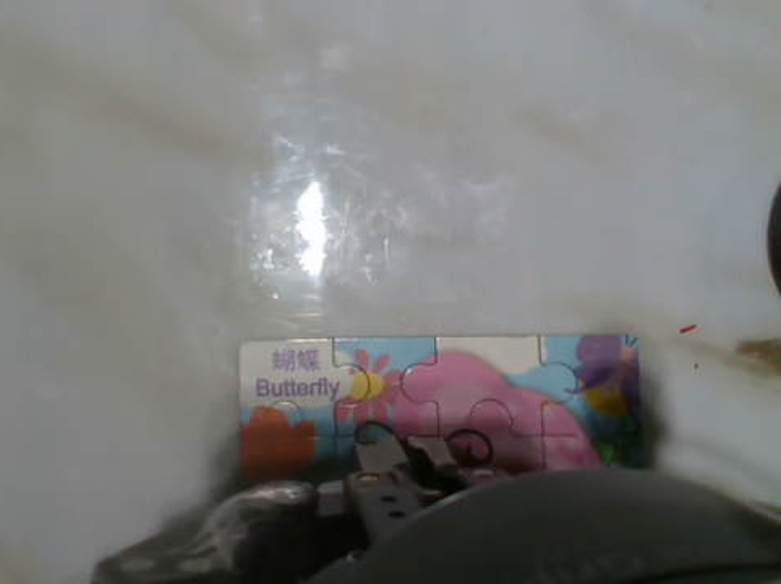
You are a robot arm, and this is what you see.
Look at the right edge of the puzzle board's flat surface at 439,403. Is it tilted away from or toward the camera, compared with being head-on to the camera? Away from the camera
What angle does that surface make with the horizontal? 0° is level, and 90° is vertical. 1°
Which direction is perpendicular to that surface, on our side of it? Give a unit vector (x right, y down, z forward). [0.13, -0.08, -0.99]
